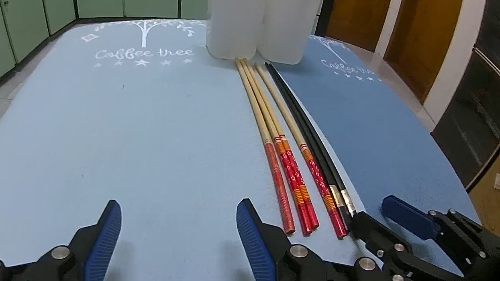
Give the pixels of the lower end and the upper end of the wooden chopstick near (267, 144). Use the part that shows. (291, 233) and (236, 58)
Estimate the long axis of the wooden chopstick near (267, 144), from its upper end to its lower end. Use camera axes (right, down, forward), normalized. [0.18, 0.70, -0.69]
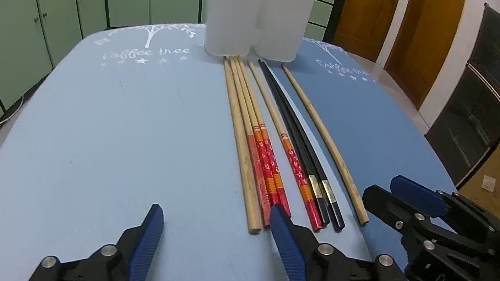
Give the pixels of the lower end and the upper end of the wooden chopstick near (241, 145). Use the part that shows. (255, 233) and (224, 58)
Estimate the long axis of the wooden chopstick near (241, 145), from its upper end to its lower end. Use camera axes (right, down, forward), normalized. [0.16, 0.72, -0.67]
